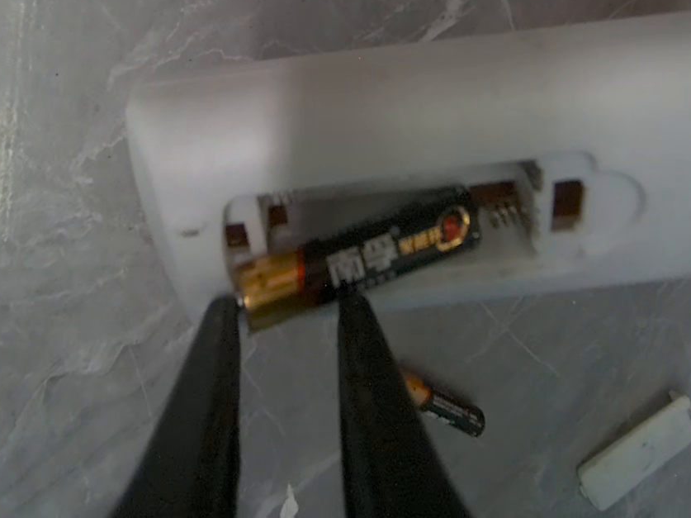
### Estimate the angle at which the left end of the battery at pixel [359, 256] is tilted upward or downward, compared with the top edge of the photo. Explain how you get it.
Ends: left [239, 304]; right [477, 209]
Result: 22° downward

